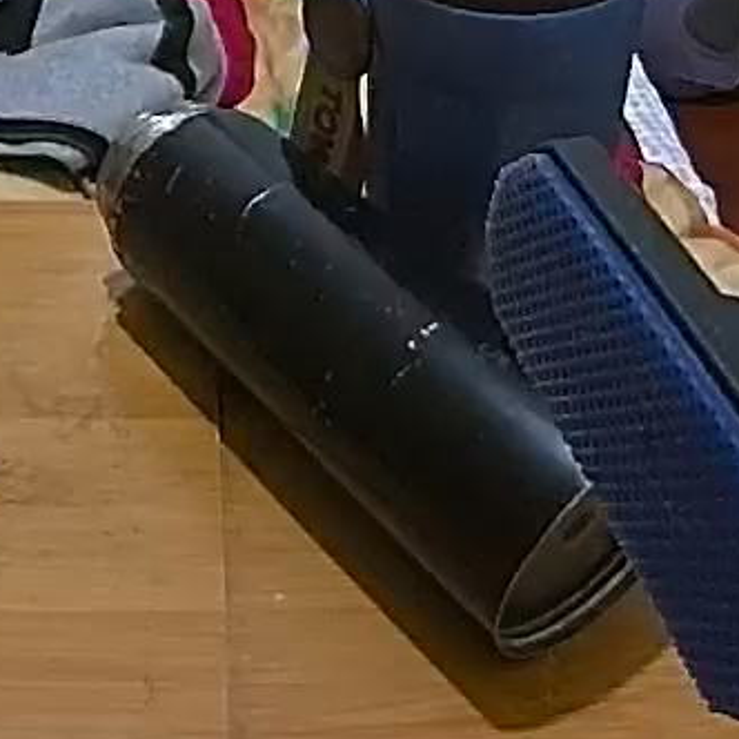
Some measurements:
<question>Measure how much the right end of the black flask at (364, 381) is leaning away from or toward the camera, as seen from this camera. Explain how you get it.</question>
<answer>Ends: right (605, 611); left (122, 142)
Axis, left to right (right, down, forward): (0.57, 0.55, -0.61)
Result: Toward by 40 degrees</answer>
